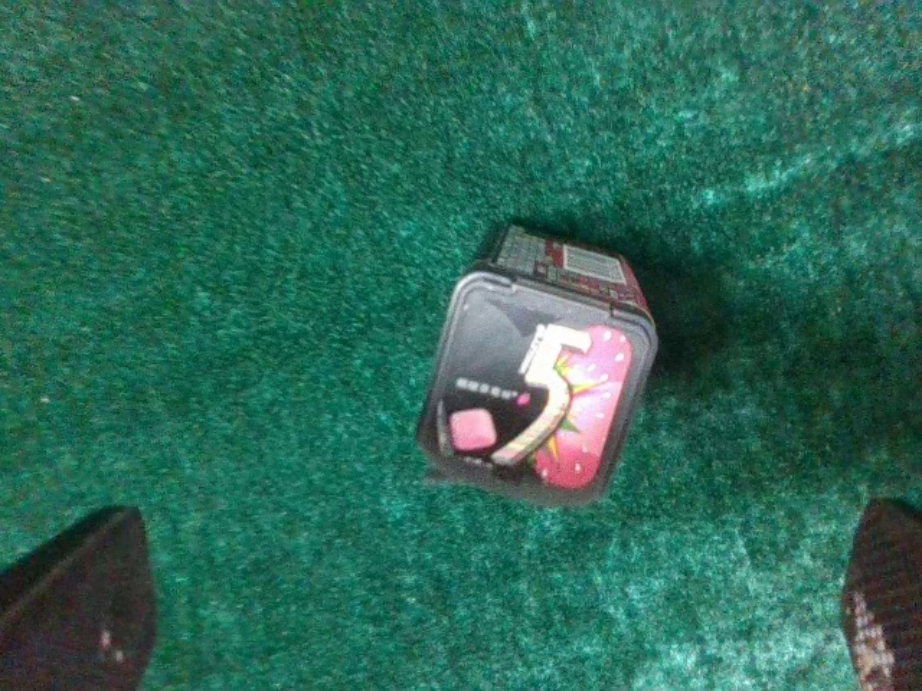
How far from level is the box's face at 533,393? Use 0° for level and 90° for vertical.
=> 3 degrees
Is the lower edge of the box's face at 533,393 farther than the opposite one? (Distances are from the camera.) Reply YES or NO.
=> YES
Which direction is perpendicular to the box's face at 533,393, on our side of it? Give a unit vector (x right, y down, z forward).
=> [-0.09, 0.22, -0.97]
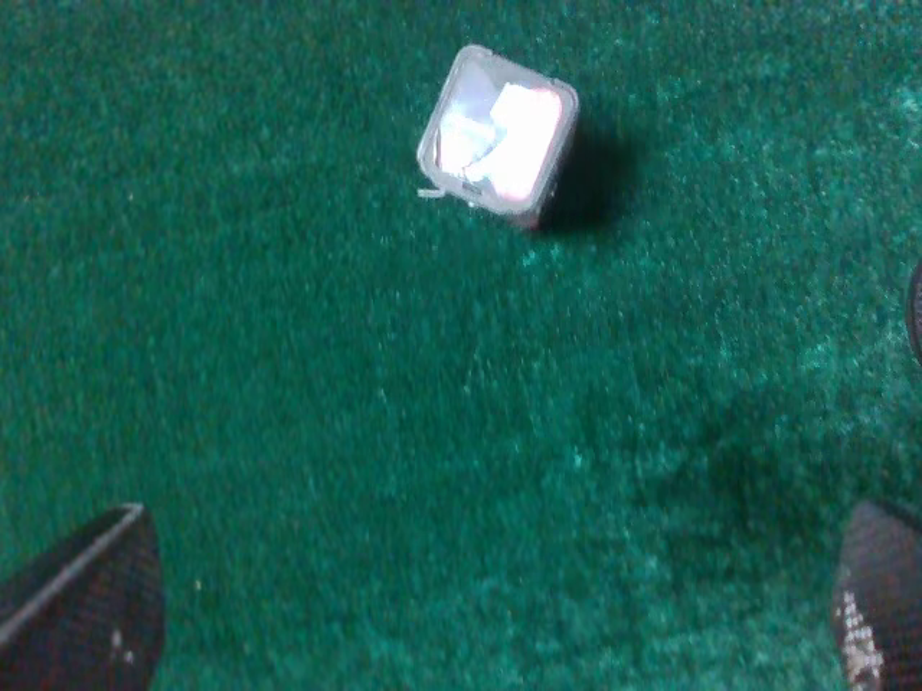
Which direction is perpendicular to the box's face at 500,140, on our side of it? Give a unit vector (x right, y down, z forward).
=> [-0.09, 0.06, -0.99]
